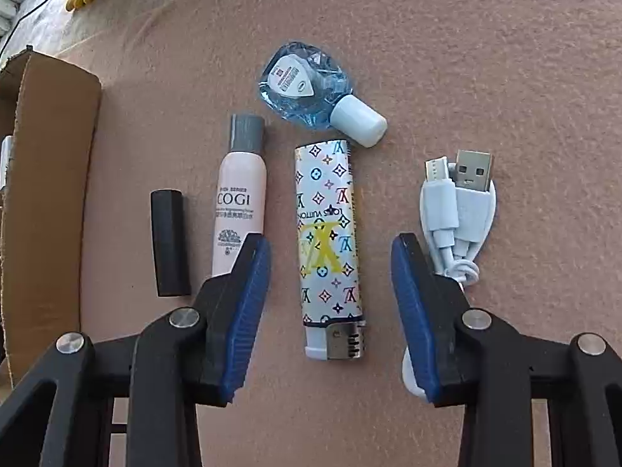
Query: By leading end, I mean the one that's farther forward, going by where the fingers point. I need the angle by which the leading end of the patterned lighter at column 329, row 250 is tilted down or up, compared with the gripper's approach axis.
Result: 60° up
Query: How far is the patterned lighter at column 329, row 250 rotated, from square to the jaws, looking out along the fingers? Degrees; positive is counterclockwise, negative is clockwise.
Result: 4
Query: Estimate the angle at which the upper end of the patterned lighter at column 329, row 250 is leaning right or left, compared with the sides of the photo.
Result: 3° left
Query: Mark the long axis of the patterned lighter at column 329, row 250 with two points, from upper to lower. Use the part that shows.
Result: column 322, row 140 and column 336, row 360
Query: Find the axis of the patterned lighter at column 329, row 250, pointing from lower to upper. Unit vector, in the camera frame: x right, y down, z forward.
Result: (-0.05, -1.00, 0.04)
